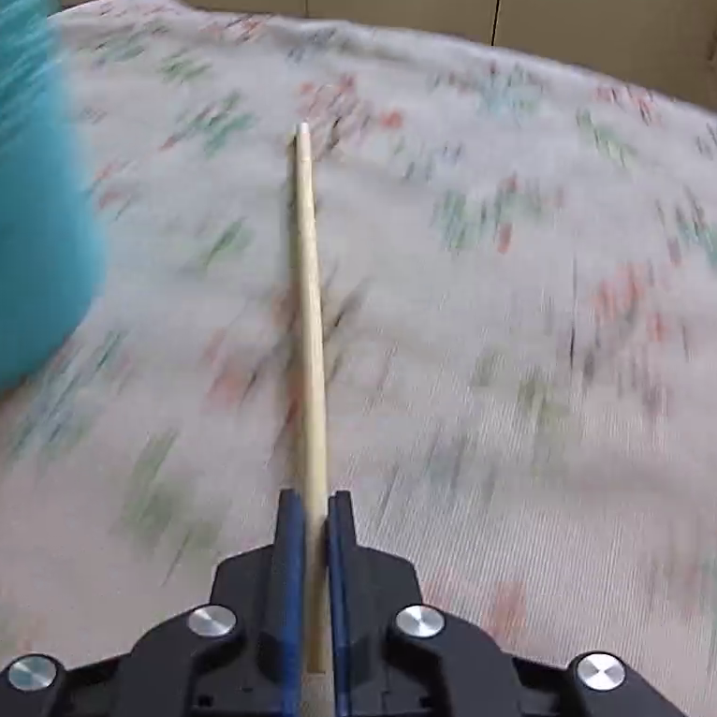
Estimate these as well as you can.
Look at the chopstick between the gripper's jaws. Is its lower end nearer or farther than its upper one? nearer
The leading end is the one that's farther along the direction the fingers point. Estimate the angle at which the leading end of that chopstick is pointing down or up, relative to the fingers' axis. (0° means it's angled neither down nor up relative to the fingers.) 42° up
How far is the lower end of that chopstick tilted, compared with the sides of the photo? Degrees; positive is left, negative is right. -2
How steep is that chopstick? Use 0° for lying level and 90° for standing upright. 2°
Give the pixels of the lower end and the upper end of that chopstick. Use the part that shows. 321,672 and 303,122
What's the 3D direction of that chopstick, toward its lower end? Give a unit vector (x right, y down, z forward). x=0.07, y=0.83, z=-0.56
